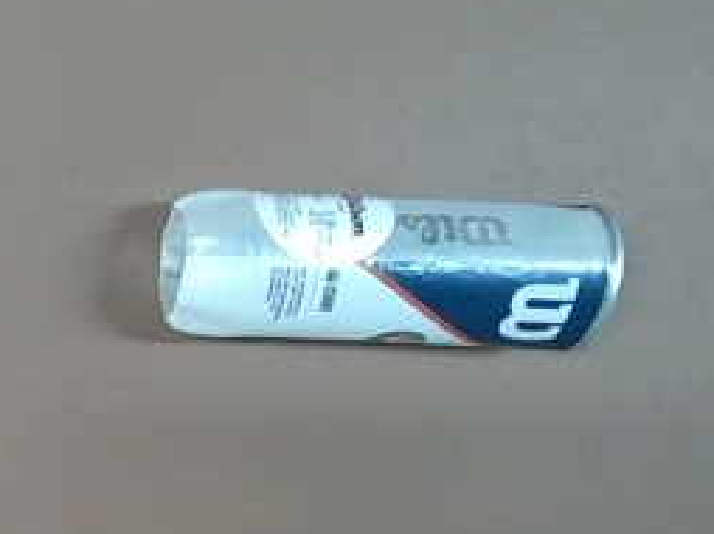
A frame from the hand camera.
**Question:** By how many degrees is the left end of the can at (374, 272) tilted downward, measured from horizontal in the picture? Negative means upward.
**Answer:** -3

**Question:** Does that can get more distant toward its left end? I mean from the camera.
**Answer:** No

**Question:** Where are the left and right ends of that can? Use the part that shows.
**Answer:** (160, 260) and (620, 286)

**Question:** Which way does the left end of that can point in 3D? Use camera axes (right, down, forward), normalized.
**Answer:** (-0.95, -0.09, -0.31)

